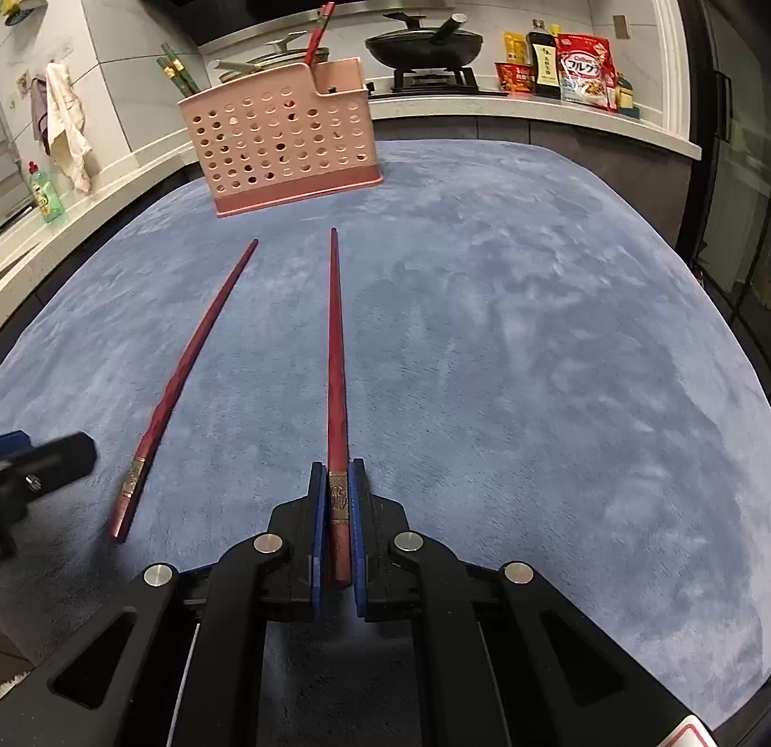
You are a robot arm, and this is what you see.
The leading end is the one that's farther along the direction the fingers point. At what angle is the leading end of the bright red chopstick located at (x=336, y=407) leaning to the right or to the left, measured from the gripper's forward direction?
To the left by 1 deg

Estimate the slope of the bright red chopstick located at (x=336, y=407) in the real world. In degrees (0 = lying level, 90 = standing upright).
1 deg

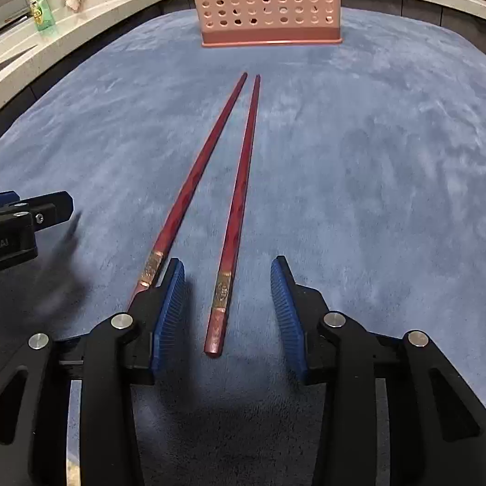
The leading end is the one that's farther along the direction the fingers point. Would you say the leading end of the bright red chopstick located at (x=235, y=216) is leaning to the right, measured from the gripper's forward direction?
Yes

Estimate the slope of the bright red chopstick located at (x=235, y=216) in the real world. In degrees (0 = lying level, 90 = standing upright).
1 deg

